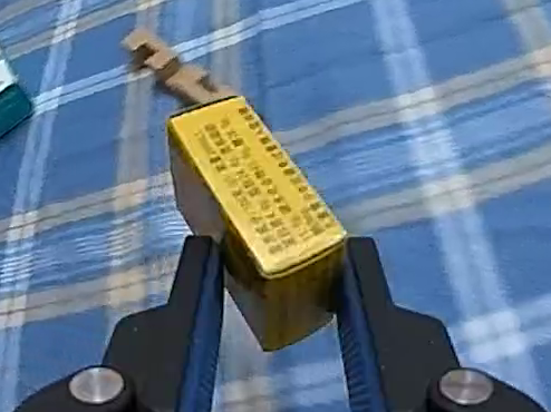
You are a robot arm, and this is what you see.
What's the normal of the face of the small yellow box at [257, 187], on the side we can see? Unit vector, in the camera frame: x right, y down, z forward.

x=-0.06, y=-0.56, z=-0.82

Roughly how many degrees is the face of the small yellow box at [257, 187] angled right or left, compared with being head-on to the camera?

5° left

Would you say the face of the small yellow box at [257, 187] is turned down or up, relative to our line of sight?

up

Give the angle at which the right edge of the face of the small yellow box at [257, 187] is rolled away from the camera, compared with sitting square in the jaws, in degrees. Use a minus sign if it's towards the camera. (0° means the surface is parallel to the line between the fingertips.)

-3

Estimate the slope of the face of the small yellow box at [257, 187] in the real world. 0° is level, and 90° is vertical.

16°

